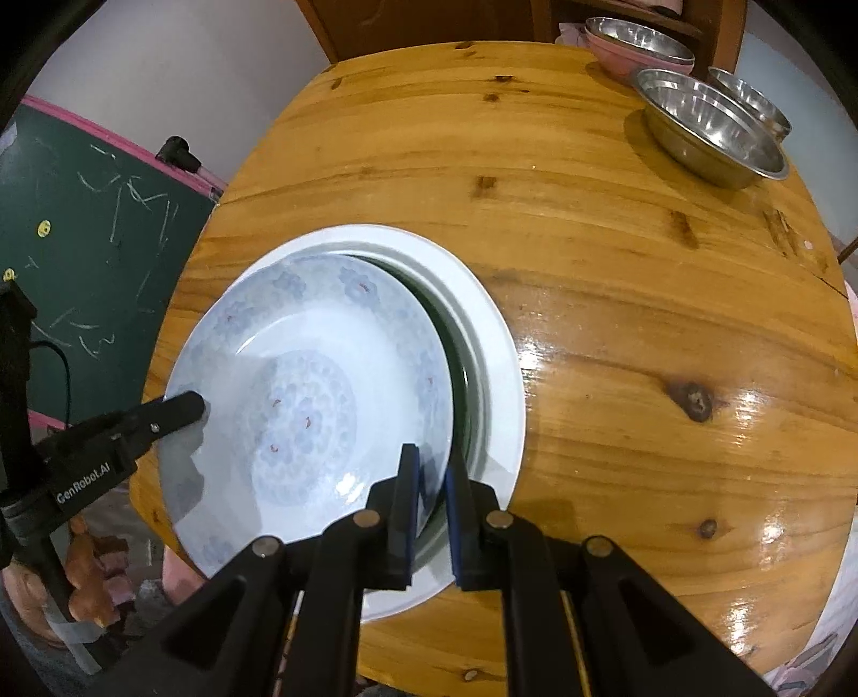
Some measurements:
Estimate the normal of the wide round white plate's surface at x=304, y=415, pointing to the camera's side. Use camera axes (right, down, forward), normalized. x=-0.21, y=-0.26, z=-0.94
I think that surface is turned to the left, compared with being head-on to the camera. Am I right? Yep.
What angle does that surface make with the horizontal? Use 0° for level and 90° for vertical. 3 degrees.
